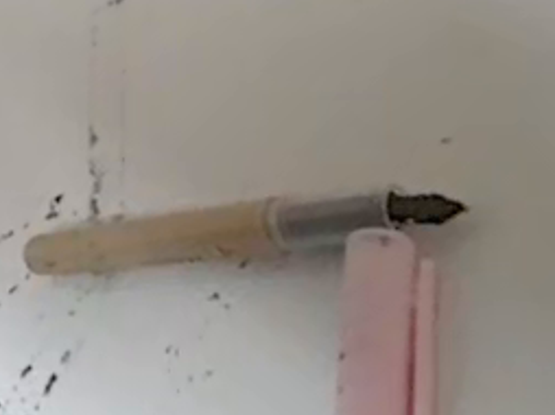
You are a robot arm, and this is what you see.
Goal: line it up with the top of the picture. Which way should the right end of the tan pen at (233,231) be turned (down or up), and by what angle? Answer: Turn it 7° down.
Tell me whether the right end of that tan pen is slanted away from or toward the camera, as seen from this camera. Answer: Toward.
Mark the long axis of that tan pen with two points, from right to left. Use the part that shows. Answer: (463,203) and (22,256)
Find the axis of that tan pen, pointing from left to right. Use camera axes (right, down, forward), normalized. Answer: (0.78, -0.12, -0.61)
